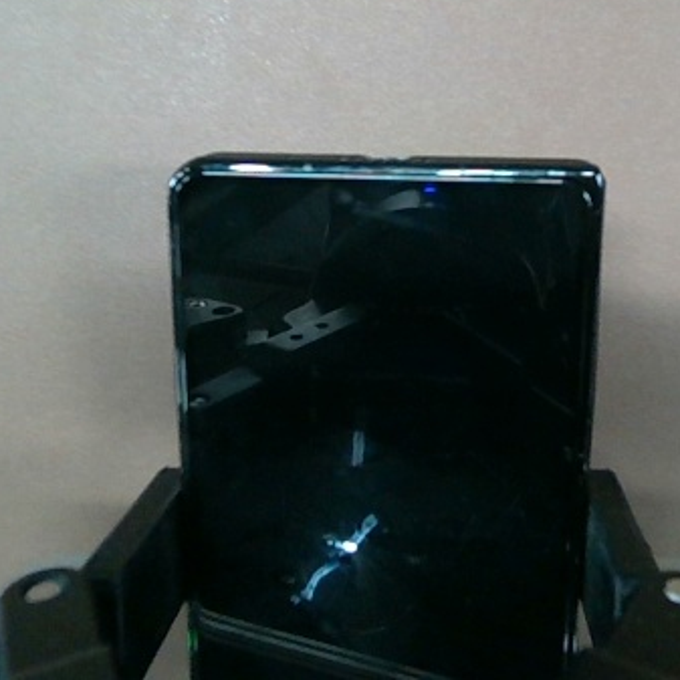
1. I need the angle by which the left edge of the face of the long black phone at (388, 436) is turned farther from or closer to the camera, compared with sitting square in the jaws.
farther from the camera by 4°
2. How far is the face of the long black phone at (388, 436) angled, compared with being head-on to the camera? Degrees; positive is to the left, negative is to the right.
8
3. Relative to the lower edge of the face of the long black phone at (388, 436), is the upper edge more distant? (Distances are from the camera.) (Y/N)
N
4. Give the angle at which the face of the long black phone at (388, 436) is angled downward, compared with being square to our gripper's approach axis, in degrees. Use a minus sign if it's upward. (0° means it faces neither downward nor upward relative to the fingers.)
3
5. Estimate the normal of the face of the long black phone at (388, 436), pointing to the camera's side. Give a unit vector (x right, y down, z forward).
[-0.19, 0.31, -0.93]
